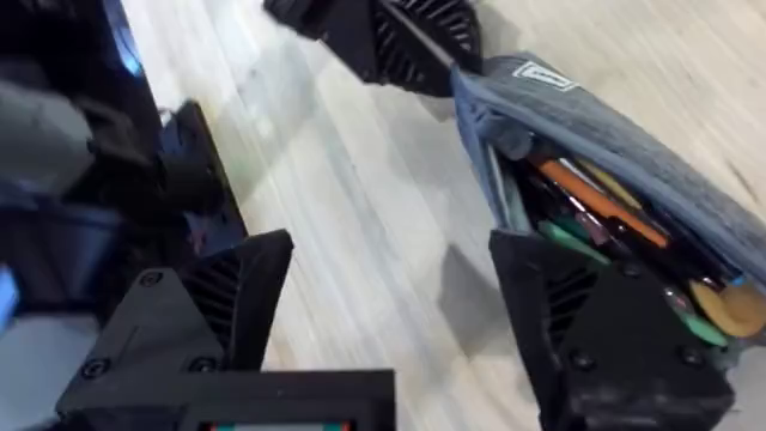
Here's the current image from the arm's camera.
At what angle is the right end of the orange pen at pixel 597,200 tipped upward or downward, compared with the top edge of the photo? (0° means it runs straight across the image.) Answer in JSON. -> {"direction": "down", "degrees": 33}
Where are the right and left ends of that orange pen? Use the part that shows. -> 666,245 and 536,160
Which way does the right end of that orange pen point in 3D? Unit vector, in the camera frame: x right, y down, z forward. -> [0.67, 0.59, -0.44]
